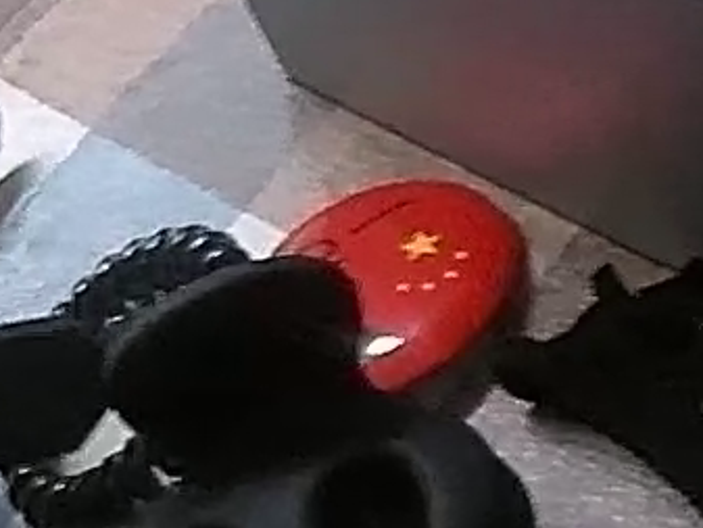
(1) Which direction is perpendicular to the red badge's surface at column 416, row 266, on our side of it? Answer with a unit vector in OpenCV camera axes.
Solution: (-0.42, -0.66, -0.63)
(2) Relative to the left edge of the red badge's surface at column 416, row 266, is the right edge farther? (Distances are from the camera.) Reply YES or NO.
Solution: NO
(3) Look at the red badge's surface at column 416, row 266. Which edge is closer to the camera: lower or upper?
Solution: lower
